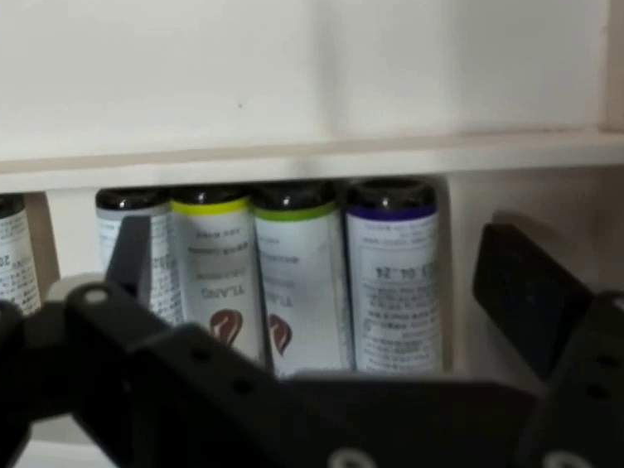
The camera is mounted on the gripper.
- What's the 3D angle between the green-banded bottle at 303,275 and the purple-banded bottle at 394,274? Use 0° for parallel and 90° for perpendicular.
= 2°.
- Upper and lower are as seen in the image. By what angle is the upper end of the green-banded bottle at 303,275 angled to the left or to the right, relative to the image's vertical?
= To the left by 7°.
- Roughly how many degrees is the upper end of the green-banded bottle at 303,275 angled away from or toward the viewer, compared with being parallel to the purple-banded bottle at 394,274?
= 0°.
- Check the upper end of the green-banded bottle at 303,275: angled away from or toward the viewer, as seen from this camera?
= Toward the viewer.
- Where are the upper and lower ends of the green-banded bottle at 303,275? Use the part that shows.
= 292,183 and 315,373
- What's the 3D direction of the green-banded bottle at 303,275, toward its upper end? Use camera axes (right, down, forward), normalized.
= x=-0.10, y=-0.95, z=-0.29
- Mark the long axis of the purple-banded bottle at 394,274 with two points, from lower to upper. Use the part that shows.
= 399,375 and 388,178
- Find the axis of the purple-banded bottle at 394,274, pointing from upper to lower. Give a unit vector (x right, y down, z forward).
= x=0.06, y=0.96, z=0.28
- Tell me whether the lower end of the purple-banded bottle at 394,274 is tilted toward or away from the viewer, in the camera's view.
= Away from the viewer.
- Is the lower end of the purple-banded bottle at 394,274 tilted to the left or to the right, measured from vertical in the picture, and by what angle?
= To the right by 3°.
